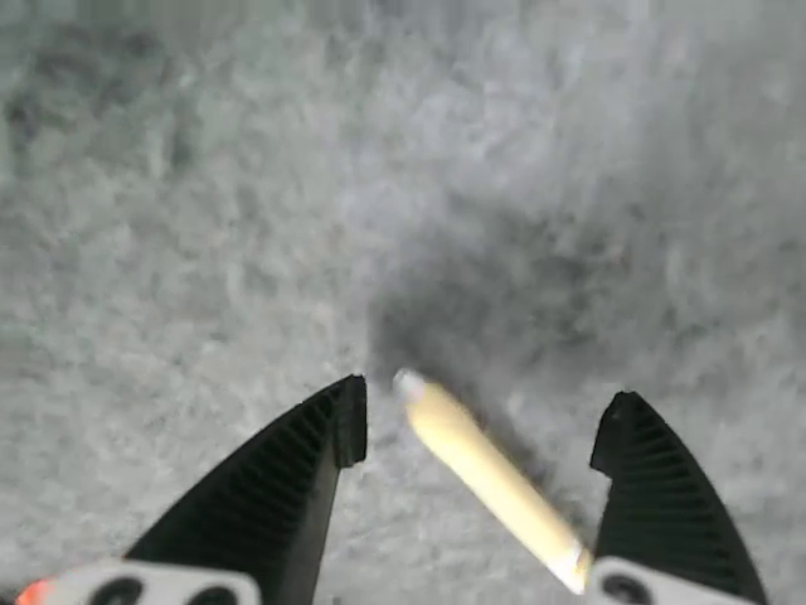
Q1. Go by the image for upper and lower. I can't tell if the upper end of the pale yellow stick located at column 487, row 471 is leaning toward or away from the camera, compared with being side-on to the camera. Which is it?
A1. toward the camera

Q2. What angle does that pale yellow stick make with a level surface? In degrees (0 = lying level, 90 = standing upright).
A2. 2 degrees

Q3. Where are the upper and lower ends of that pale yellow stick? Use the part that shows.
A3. column 396, row 374 and column 593, row 584

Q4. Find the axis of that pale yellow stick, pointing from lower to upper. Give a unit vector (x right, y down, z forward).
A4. (-0.61, -0.71, -0.35)

